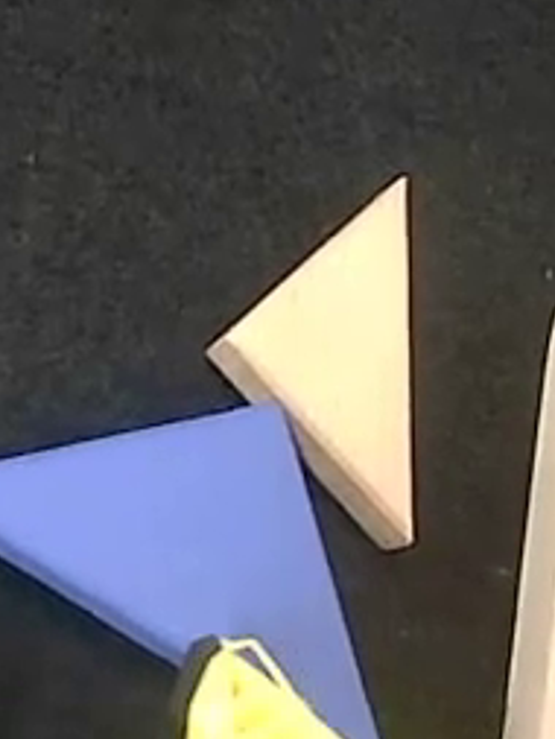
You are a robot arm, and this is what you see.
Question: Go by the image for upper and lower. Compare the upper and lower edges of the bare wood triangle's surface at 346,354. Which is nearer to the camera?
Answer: Lower

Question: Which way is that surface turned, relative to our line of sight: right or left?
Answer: Right

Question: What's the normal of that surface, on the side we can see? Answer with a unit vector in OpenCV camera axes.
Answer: [0.39, -0.27, -0.88]

